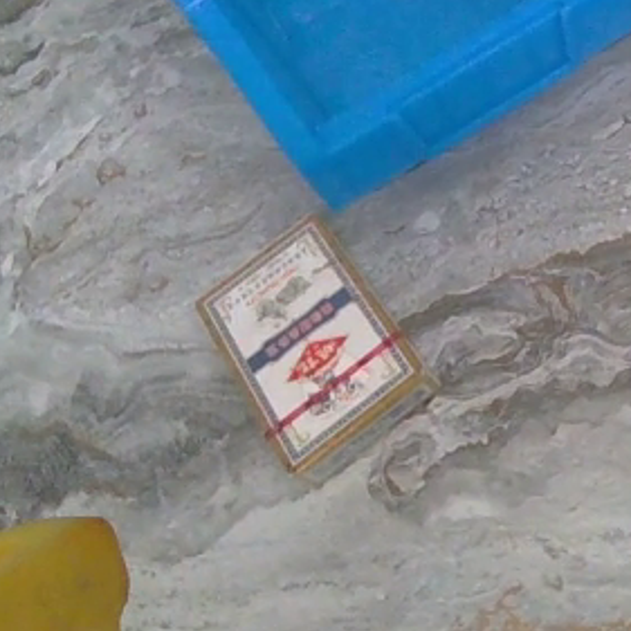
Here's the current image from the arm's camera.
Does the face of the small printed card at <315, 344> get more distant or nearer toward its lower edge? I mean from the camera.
Nearer
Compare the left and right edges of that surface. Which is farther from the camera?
The left edge
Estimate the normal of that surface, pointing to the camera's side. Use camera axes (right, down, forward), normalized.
(-0.44, -0.38, -0.81)
